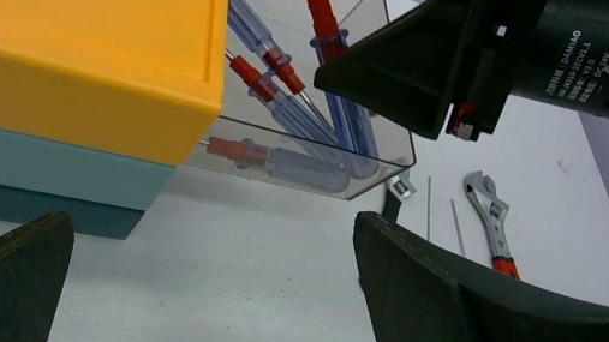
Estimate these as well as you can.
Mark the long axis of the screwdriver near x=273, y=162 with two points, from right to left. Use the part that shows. x=349, y=183 and x=200, y=141
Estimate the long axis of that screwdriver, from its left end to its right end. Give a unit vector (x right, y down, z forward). x=0.87, y=0.25, z=0.41
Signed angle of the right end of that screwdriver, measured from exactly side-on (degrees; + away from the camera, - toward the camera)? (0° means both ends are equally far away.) 21
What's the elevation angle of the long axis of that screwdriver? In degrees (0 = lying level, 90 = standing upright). 2 degrees
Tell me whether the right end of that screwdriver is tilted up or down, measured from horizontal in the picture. down
